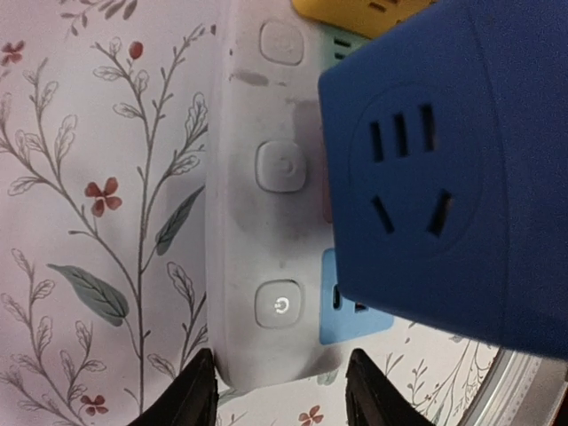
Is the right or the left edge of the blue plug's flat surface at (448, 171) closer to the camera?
The right edge.
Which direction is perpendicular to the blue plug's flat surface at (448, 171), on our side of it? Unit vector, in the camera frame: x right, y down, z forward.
(-0.89, 0.10, -0.45)
